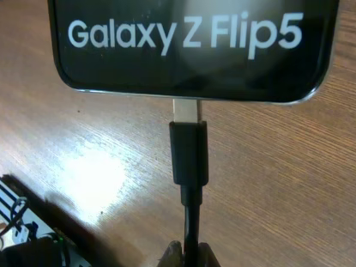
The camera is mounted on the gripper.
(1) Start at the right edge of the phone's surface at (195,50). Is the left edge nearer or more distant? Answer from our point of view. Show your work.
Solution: Normal (right, down, forward): x=-0.37, y=0.22, z=-0.90
Result: more distant
